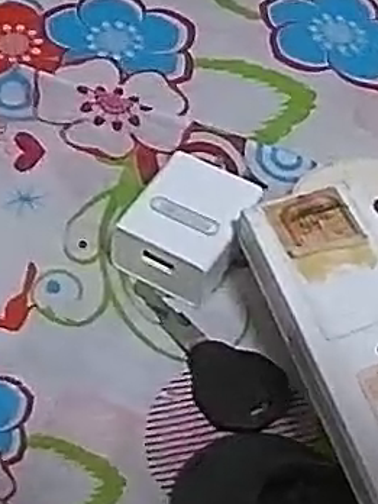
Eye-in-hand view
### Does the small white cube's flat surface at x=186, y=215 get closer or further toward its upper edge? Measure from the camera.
Further.

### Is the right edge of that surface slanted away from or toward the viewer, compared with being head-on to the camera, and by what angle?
6° away.

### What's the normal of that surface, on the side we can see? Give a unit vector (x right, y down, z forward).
[0.09, -0.59, -0.80]

